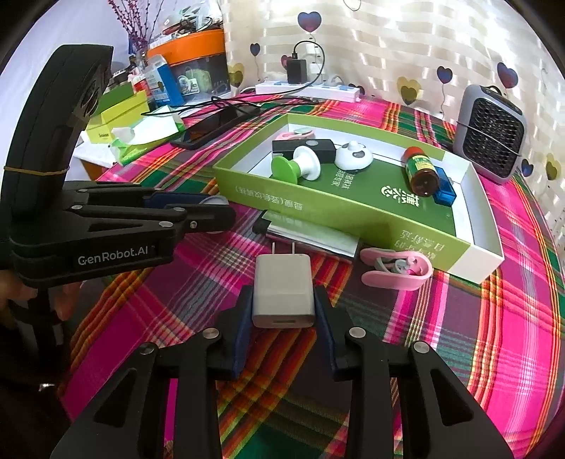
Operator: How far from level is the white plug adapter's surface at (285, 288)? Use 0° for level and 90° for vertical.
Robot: 2 degrees
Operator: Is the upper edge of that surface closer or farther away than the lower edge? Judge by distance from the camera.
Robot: Farther away
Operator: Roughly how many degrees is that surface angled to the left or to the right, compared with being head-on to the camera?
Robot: To the left by 2 degrees
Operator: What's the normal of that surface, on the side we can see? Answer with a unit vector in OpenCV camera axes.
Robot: (-0.04, -0.68, -0.73)
